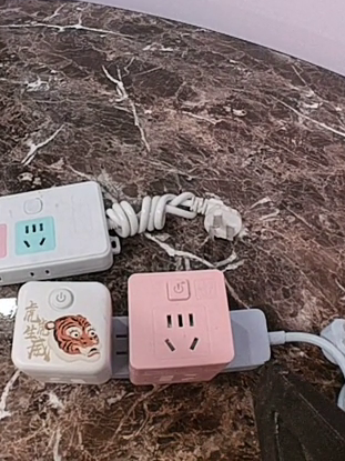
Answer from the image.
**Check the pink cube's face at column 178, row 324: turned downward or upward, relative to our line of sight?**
up

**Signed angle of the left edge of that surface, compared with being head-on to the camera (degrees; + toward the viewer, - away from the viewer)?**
7

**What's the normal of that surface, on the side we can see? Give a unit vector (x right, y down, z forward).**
[0.09, -0.51, -0.86]

